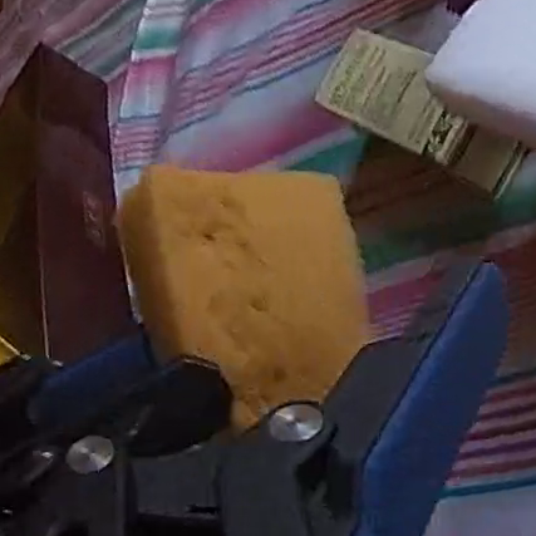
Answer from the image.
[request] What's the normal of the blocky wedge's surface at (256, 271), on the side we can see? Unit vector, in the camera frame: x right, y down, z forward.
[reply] x=0.26, y=-0.22, z=-0.94
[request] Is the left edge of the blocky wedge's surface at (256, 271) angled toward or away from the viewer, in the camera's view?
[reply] toward
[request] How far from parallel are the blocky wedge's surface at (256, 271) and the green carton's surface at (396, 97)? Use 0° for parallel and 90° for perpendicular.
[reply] 64 deg
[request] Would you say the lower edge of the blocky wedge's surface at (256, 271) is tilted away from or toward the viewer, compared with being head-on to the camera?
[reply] toward
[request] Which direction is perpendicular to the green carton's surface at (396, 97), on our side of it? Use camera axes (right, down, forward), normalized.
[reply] x=-0.74, y=-0.29, z=-0.60
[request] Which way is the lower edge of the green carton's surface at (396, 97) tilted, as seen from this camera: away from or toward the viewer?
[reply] toward
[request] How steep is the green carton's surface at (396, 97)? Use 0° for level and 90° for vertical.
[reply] 1 deg
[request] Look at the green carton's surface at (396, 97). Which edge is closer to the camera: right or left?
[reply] right
